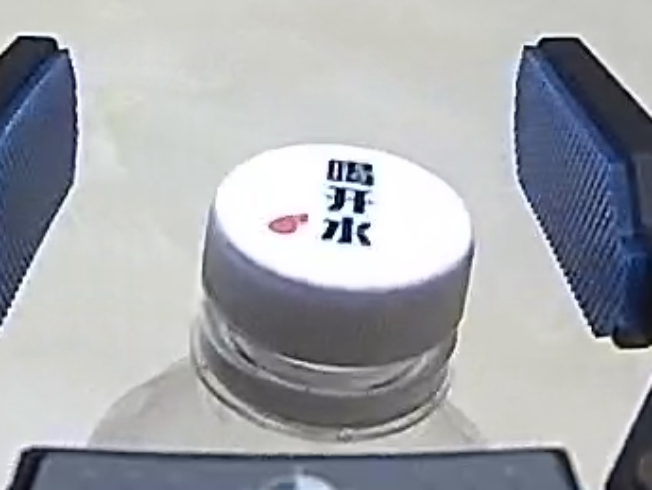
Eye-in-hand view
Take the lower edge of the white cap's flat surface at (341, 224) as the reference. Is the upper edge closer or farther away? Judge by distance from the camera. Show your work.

Normal (right, down, forward): x=0.17, y=-0.65, z=-0.74
Result: farther away

